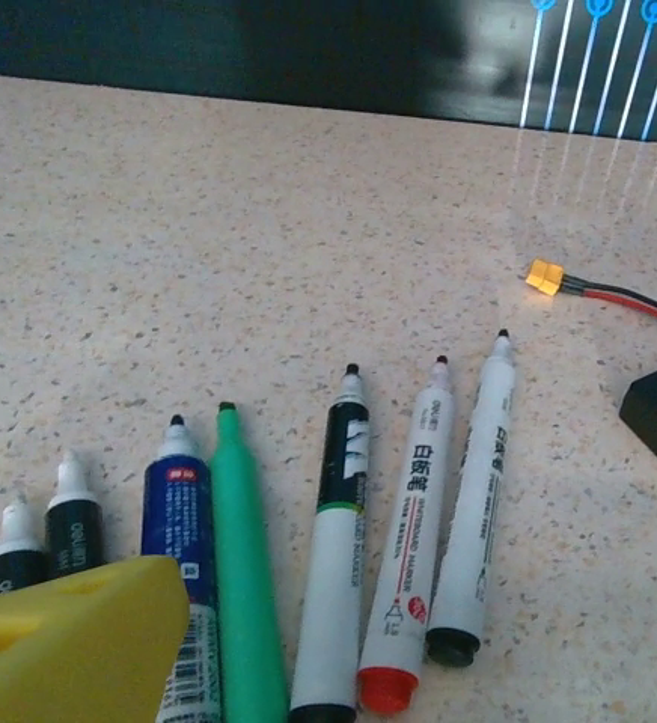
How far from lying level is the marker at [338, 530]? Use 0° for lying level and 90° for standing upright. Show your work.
Ends: lower [321, 722]; upper [354, 365]
Axis, upper to lower (right, down, forward): x=-0.10, y=0.71, z=-0.69
Up: x=-0.06, y=-0.71, z=-0.70
Result: 0°

